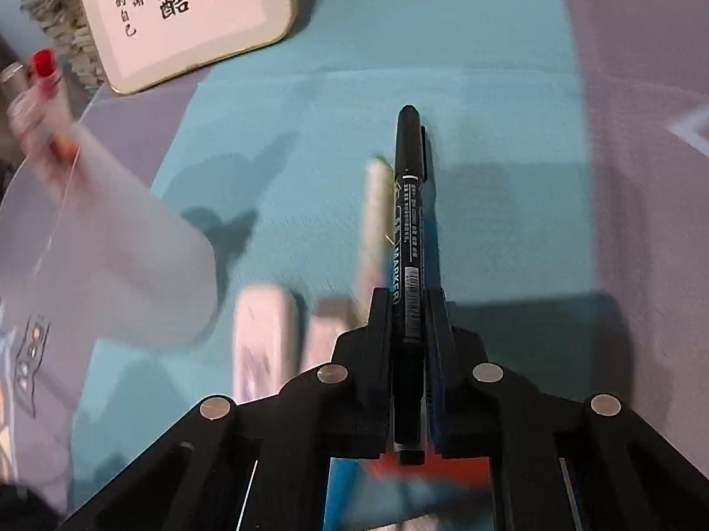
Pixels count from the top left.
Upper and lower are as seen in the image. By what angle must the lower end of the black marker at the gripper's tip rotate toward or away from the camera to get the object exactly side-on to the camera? Turn it away from the camera by 28 deg.
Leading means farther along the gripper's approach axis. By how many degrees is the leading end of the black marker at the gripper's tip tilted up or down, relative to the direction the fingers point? Up by 40 deg.
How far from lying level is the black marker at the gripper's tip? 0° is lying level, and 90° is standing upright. 6 deg.
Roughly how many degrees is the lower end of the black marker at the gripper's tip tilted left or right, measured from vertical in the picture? 0 deg.
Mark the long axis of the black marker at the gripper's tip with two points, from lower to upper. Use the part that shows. (407, 464) and (409, 105)
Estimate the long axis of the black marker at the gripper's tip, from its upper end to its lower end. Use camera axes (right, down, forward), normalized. x=-0.07, y=0.91, z=-0.42
